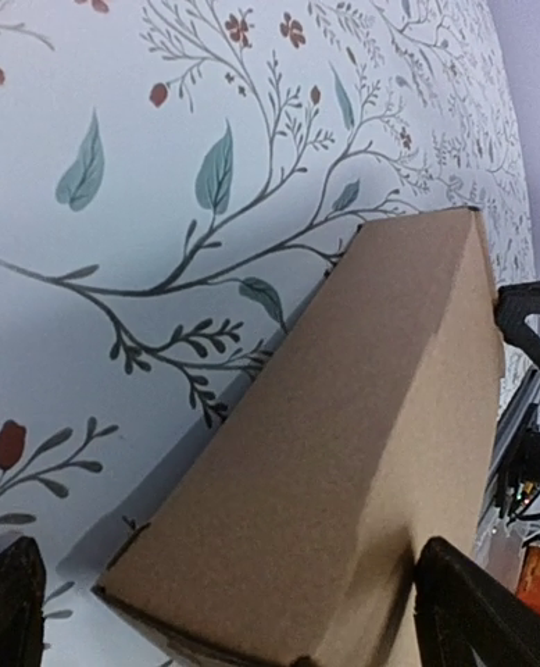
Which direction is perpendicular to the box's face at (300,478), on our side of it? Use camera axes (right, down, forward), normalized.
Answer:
[-0.34, -0.81, -0.49]
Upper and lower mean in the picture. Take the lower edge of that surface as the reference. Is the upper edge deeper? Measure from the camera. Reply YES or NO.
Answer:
YES
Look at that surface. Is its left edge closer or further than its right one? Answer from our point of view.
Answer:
Further.
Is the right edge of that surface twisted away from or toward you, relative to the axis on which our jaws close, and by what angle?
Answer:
Toward me by 22°.
